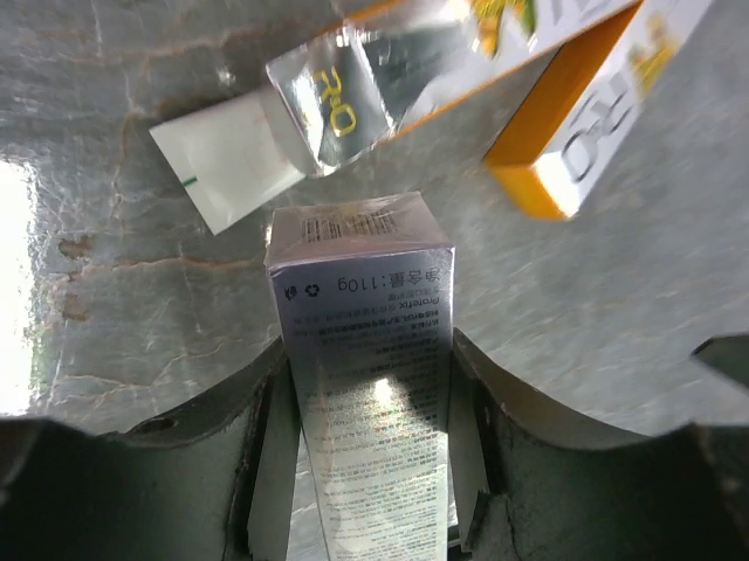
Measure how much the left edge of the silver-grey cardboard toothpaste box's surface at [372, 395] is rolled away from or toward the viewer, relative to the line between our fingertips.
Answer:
11 degrees toward the viewer
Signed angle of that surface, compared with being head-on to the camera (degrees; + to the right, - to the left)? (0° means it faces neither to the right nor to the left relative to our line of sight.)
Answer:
13
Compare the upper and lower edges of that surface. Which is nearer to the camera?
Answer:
the upper edge
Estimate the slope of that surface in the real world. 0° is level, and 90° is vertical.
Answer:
23 degrees
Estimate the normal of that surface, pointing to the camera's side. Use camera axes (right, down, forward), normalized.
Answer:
[0.18, 0.46, -0.87]
